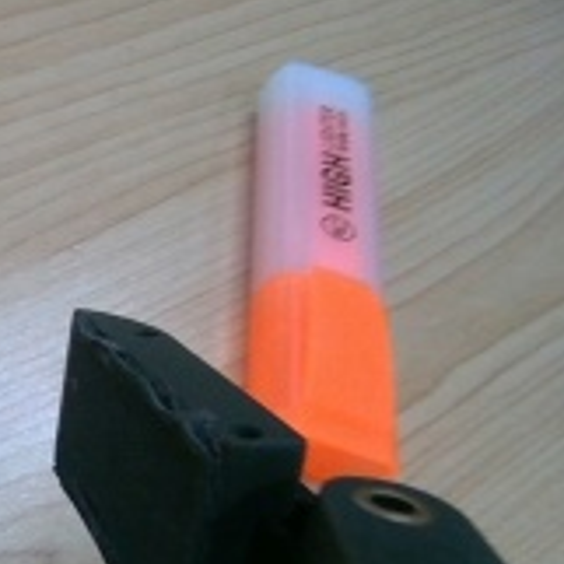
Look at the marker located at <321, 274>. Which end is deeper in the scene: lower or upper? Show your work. Ends: upper <318, 57>; lower <324, 481>
Axis, lower to upper (right, down, forward): (0.00, -0.71, 0.70)
Result: the upper end
